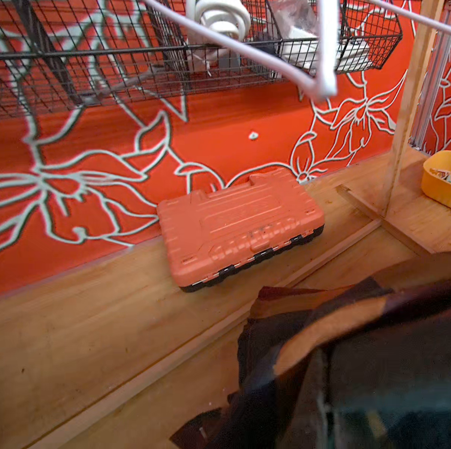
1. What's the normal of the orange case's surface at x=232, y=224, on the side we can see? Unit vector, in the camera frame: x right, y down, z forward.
x=-0.20, y=-0.74, z=-0.65
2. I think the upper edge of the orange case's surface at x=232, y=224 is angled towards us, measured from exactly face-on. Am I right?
no
